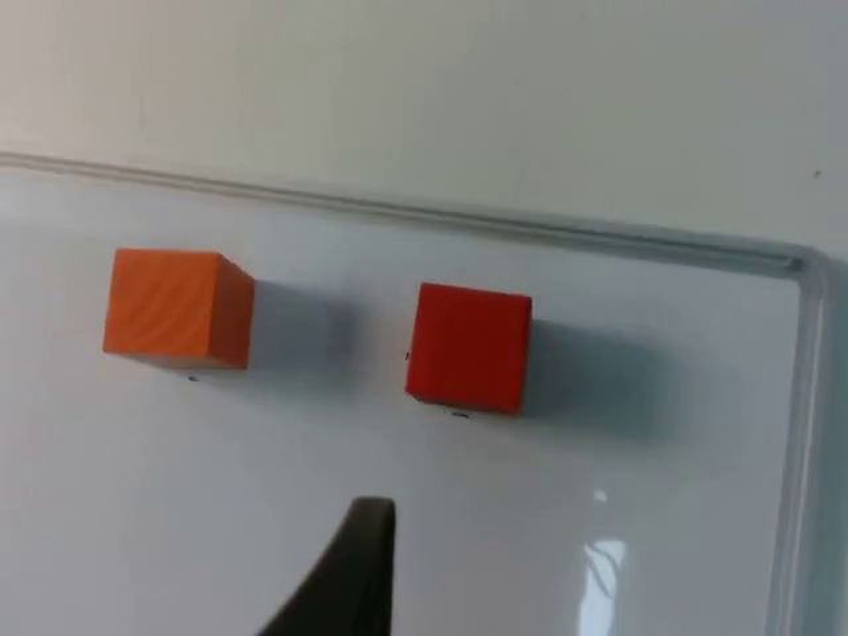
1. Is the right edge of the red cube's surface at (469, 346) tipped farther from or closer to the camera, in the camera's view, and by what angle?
5 degrees closer
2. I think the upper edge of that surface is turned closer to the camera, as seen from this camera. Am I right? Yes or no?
no
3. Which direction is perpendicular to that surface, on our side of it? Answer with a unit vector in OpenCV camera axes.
[-0.15, -0.19, -0.97]
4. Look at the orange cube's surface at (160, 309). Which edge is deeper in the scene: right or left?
left
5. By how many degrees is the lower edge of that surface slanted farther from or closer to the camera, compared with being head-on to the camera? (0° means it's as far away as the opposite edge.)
13 degrees closer
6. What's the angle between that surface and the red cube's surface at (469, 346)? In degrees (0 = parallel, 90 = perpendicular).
0 degrees
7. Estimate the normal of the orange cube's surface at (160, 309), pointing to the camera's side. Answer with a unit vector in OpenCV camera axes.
[-0.14, -0.20, -0.97]
